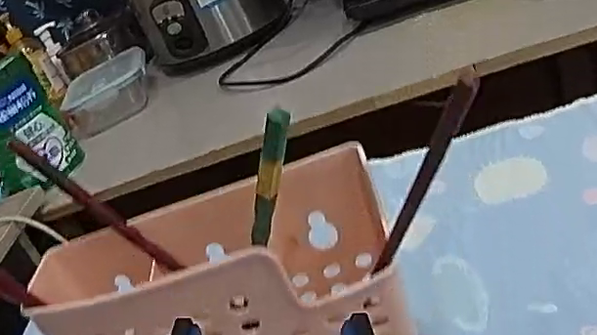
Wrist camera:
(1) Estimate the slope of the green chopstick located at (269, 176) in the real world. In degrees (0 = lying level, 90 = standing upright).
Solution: 60°
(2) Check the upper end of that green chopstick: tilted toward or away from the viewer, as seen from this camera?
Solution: toward the viewer
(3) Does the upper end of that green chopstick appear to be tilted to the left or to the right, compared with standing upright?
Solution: to the right
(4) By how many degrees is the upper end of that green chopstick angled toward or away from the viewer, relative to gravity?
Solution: toward the viewer by 19°
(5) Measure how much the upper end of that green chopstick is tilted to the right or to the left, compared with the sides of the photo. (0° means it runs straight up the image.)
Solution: to the right by 9°
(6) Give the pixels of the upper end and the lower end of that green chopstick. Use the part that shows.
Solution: (279, 107) and (259, 245)
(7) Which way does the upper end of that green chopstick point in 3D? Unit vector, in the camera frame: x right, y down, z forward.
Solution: x=0.14, y=-0.74, z=-0.66
